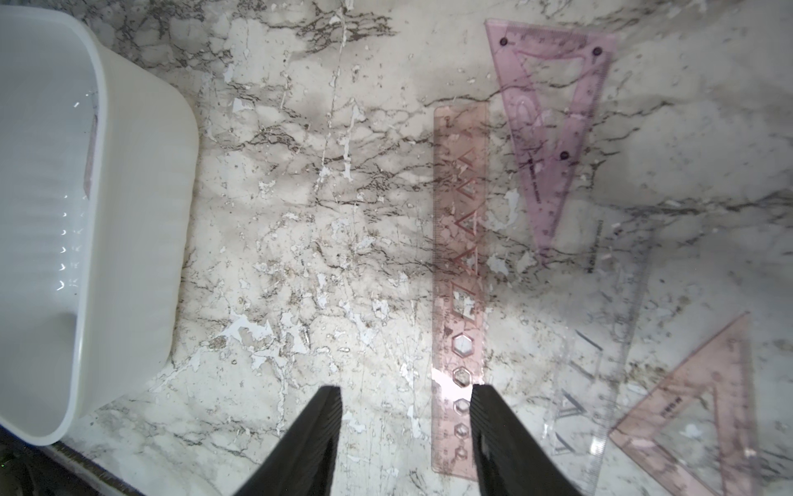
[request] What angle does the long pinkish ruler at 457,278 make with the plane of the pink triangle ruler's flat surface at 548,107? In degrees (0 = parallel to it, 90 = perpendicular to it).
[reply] 0 degrees.
